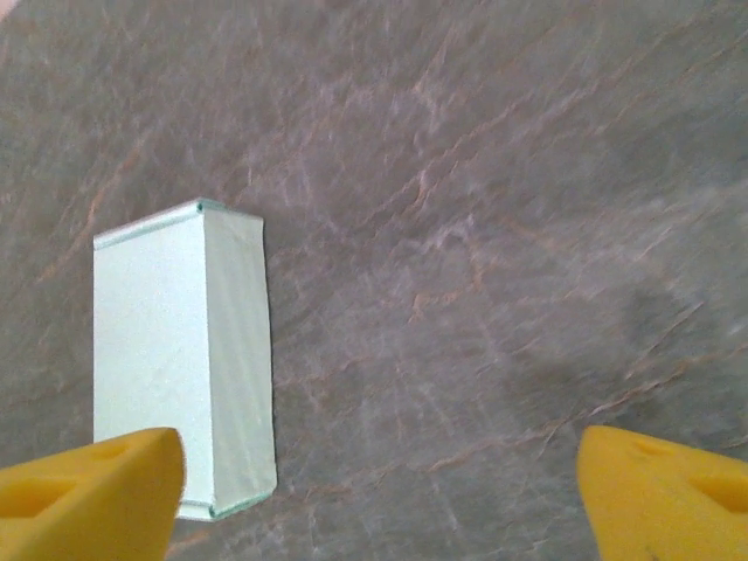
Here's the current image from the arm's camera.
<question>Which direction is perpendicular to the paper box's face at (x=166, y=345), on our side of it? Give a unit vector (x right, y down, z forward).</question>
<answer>x=-0.52, y=-0.08, z=-0.85</answer>
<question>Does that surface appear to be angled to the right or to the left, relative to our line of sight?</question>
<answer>Left.</answer>
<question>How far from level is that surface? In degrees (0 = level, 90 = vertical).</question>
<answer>0 degrees.</answer>
